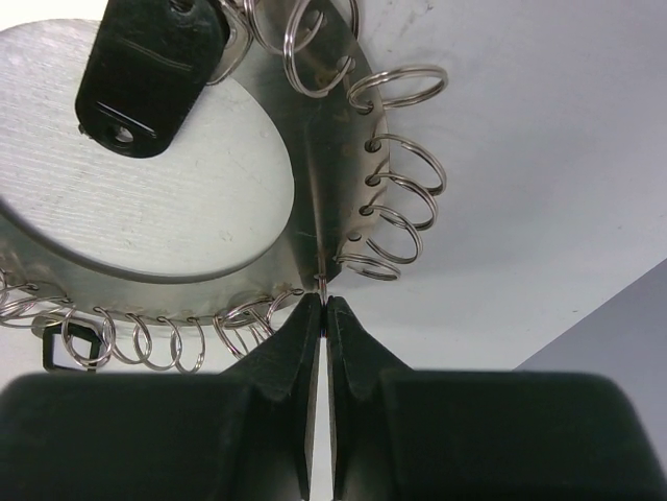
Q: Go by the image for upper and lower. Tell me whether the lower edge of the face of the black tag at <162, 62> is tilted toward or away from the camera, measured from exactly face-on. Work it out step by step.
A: Normal (right, down, forward): (0.04, 0.77, -0.64)
Result: Away.
